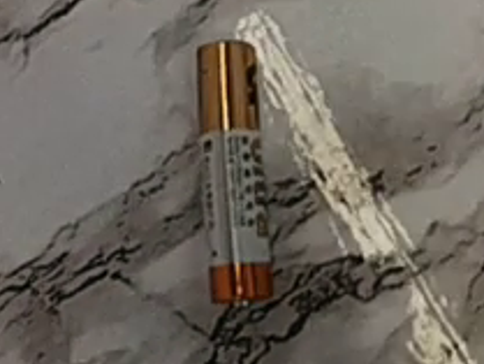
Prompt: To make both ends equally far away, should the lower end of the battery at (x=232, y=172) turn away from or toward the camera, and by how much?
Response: turn it away from the camera by 11°

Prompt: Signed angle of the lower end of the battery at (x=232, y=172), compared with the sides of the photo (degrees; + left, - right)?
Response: -4

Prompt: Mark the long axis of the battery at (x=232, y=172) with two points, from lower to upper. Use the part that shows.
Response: (x=245, y=302) and (x=224, y=40)

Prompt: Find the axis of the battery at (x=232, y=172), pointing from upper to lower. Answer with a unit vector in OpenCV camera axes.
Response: (0.08, 0.98, -0.18)

